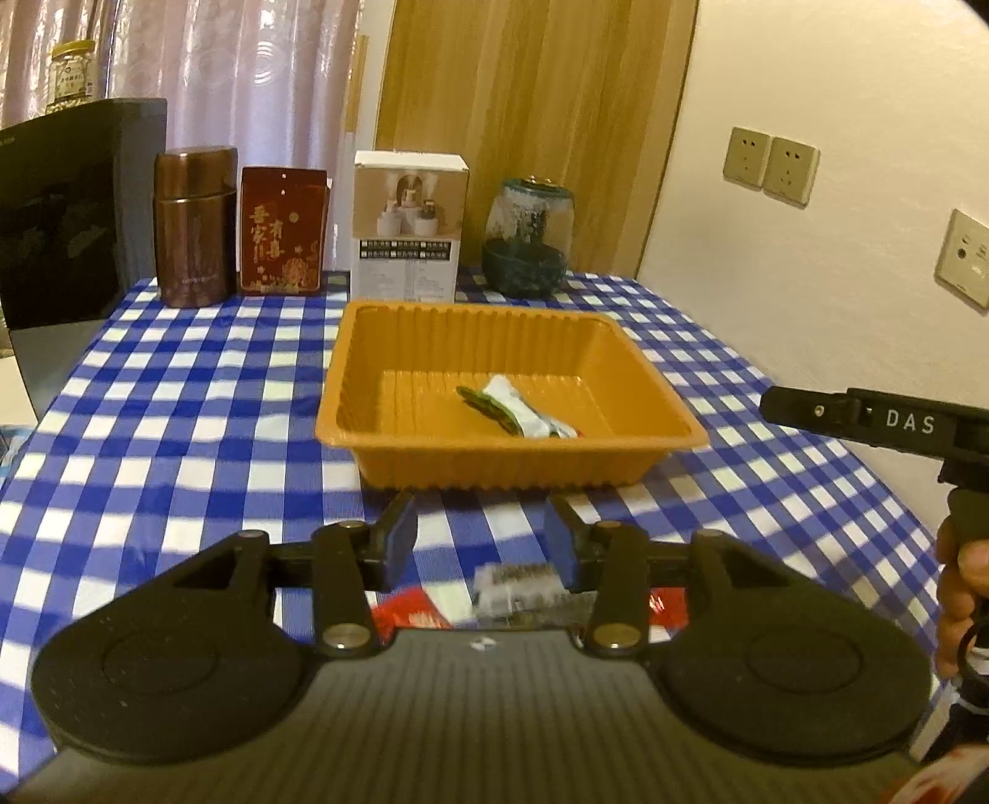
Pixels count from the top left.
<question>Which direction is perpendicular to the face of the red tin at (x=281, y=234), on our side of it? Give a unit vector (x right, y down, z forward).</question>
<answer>[0.30, 0.59, -0.75]</answer>
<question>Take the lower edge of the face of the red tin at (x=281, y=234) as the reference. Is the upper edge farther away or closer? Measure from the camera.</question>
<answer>Closer</answer>
